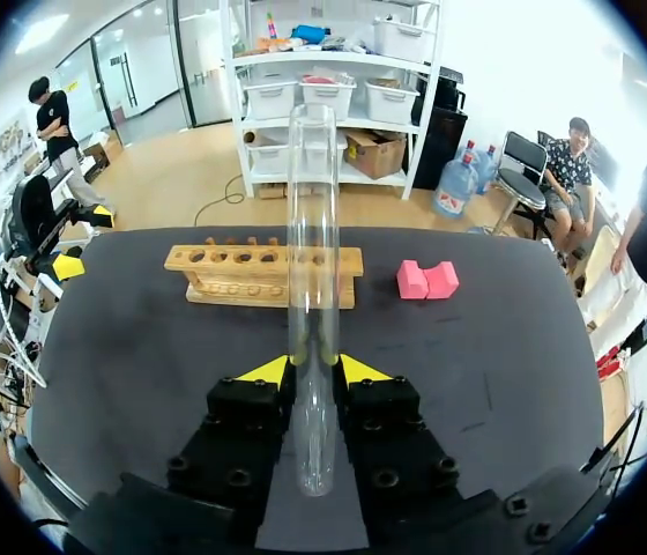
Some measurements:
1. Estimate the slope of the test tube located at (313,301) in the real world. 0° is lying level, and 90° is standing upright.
33 deg.
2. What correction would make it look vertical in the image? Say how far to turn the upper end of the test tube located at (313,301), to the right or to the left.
0 deg.
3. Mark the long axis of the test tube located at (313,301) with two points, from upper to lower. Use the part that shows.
(314,104) and (315,495)
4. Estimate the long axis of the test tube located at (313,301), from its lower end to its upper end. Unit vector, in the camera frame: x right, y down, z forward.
x=0.00, y=-1.00, z=0.02
